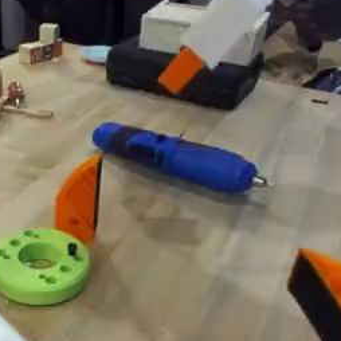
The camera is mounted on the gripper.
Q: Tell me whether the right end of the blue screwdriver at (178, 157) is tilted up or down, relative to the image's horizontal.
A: down
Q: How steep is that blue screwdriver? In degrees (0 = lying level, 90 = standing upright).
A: 1 deg
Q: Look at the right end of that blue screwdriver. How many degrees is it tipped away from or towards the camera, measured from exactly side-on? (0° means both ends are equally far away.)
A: 21 deg towards
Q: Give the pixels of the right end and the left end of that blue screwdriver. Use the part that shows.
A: (267, 186) and (94, 130)
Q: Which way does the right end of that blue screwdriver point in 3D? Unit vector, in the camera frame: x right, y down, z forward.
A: [0.88, 0.31, -0.36]
